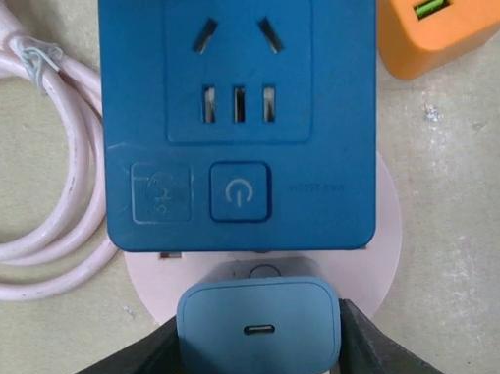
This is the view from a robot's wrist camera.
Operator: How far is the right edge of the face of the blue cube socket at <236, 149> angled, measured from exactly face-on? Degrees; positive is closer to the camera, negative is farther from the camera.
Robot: 7
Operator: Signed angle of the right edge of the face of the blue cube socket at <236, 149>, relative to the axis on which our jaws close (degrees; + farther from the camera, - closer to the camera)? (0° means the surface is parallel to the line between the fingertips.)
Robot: 1
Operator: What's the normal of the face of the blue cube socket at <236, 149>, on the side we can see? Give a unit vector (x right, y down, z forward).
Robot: (-0.08, -0.05, -1.00)
